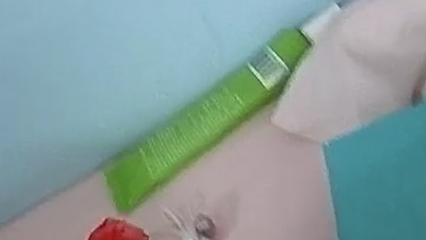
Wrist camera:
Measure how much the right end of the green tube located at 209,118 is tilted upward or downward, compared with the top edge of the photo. 39 deg up
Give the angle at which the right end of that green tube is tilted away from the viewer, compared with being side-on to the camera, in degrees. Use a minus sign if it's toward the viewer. -6
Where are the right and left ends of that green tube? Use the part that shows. 308,38 and 109,198
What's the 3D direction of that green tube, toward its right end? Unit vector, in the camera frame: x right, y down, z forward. x=0.78, y=-0.62, z=-0.09
